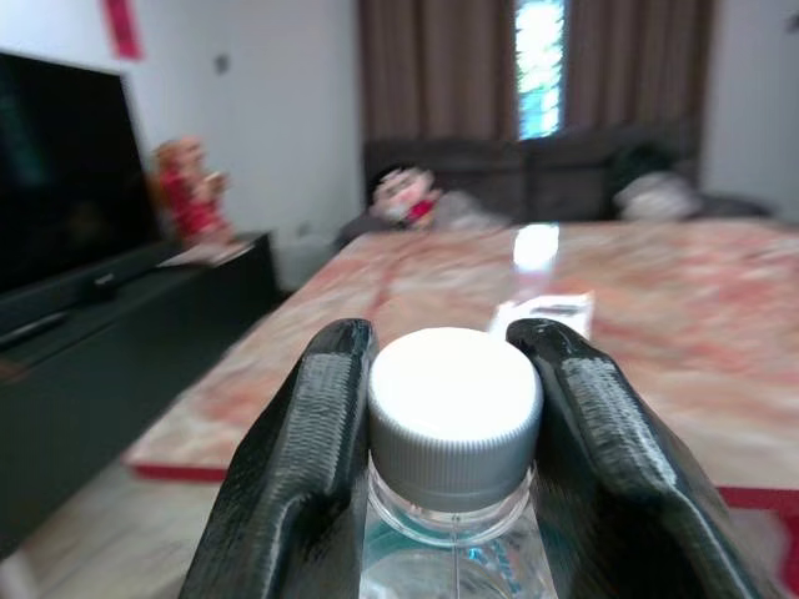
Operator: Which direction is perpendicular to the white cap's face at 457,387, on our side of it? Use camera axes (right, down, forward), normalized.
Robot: [-0.06, -0.86, -0.51]
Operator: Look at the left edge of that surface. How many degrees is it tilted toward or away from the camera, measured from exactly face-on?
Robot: 0 degrees.
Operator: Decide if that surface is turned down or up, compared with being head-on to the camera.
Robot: Up.
